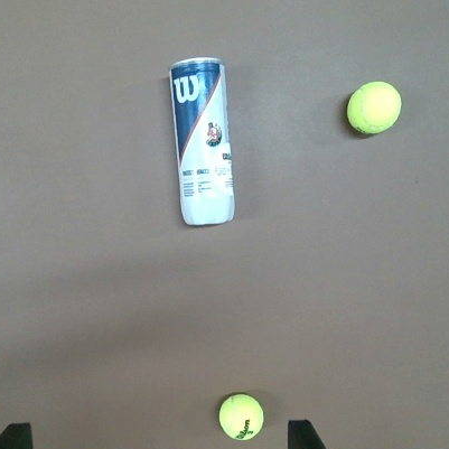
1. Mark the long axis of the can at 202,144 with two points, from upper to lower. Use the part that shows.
197,57 and 206,224
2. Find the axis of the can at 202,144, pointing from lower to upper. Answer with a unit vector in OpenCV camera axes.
[-0.04, -0.99, -0.10]
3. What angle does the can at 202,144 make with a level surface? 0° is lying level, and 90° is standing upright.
0°
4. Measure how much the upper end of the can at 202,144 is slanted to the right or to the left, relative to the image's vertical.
left by 3°
